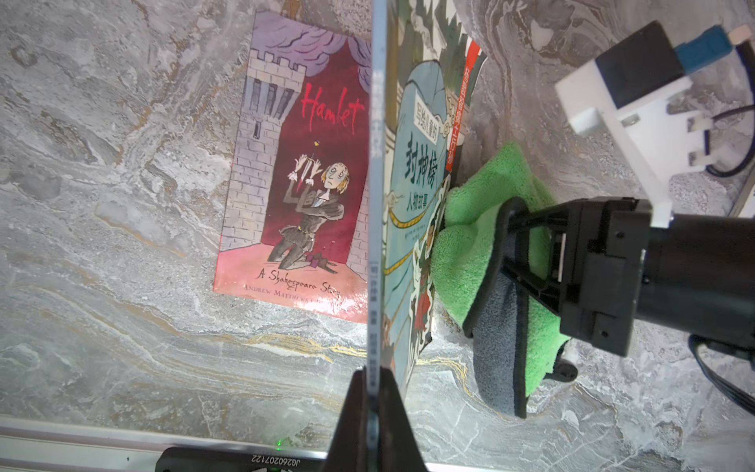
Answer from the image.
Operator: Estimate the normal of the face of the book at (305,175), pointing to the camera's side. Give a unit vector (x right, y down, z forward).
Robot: x=0.13, y=0.21, z=-0.97
